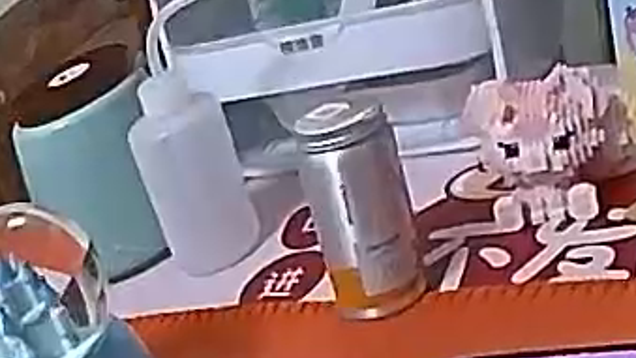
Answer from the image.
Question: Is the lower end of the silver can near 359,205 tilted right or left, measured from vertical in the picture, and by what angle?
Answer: right by 14°

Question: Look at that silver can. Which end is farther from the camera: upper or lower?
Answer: lower

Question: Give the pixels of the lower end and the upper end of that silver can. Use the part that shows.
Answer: 387,313 and 334,97

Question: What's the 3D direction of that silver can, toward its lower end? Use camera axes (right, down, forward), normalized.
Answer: (0.27, 0.92, 0.30)

